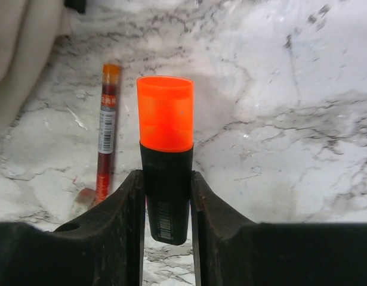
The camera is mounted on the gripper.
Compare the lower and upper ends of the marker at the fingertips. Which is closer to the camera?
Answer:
Upper.
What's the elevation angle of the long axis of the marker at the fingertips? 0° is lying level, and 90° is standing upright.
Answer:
6°.
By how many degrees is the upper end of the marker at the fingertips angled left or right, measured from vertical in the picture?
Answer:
Left by 1°.
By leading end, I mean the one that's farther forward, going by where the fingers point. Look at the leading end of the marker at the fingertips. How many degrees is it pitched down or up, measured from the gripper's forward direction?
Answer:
Up by 68°.
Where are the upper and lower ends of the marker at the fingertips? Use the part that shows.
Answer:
165,75 and 169,245
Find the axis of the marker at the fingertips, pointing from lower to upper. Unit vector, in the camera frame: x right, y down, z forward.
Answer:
[0.01, -0.88, -0.47]
